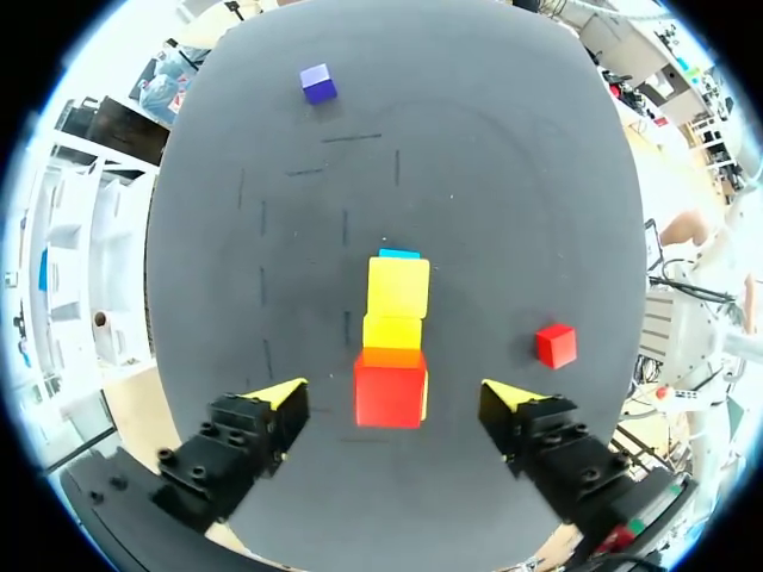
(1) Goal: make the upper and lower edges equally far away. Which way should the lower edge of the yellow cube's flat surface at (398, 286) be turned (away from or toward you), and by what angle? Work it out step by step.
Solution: Normal (right, down, forward): [-0.07, 0.04, -1.00]
Result: Turn it toward me by 3 deg.
